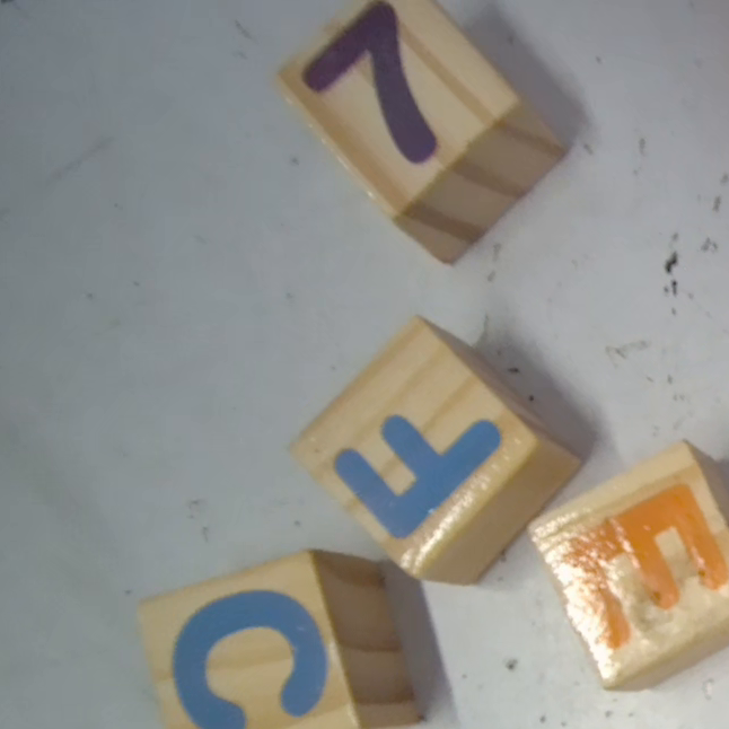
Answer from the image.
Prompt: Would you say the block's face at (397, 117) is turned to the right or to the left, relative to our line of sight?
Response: left

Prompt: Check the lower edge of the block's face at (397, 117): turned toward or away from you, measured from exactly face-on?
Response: toward

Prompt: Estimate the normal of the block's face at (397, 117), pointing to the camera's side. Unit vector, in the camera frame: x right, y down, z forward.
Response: x=-0.61, y=-0.26, z=-0.75

